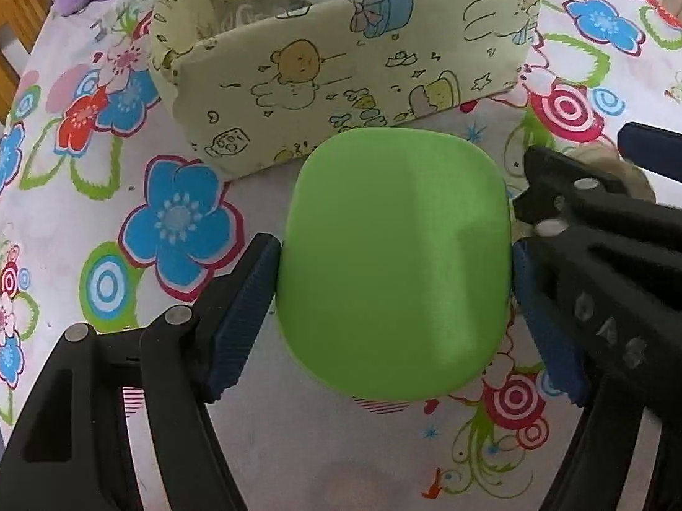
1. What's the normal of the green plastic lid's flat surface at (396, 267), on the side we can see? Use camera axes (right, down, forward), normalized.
x=-0.15, y=-0.23, z=-0.96
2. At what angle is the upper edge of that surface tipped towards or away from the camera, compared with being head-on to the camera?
away by 11 deg
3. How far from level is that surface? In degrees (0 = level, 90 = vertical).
4 deg
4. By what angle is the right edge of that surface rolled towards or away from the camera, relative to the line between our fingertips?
towards by 2 deg
